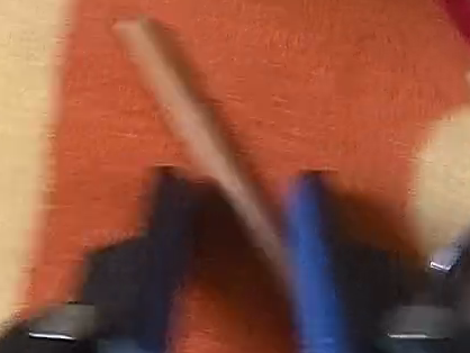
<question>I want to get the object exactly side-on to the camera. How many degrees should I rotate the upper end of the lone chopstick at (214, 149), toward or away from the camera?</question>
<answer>turn it 5° toward the camera</answer>
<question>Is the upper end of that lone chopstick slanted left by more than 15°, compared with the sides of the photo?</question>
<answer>yep</answer>
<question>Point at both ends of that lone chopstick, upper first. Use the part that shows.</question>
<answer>(131, 15) and (299, 280)</answer>
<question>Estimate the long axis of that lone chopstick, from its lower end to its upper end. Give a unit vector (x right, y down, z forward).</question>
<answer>x=-0.53, y=-0.84, z=0.03</answer>
